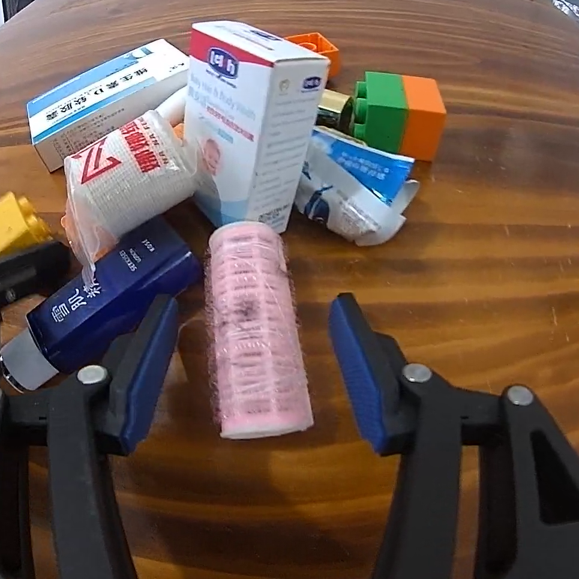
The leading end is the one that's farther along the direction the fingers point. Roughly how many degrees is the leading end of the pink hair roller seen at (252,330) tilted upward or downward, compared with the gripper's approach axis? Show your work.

Ends: upper (240,222); lower (264,438)
Axis, lower to upper (right, down, forward): [-0.15, -0.89, 0.42]
Fingers: [-0.10, -0.46, 0.88]
Result: 37° up

